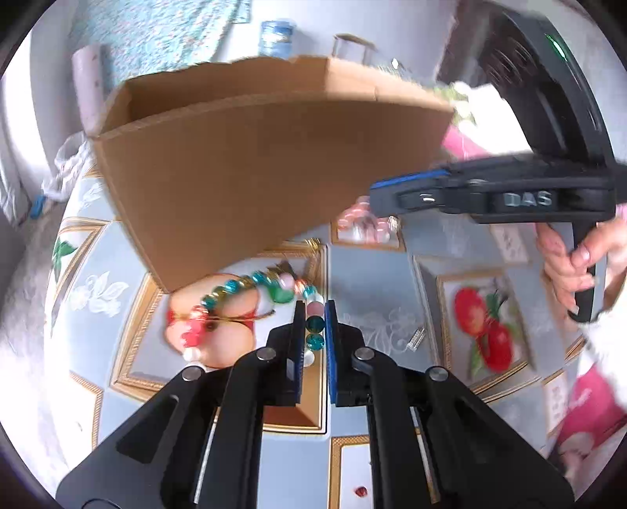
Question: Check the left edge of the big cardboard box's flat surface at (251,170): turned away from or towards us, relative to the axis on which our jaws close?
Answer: Towards.

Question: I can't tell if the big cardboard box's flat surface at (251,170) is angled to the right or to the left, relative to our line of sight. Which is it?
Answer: Right.

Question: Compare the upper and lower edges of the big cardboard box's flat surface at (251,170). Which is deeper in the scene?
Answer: Lower.

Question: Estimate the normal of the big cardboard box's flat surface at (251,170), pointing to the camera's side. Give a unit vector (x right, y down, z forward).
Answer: (0.57, 0.73, -0.38)

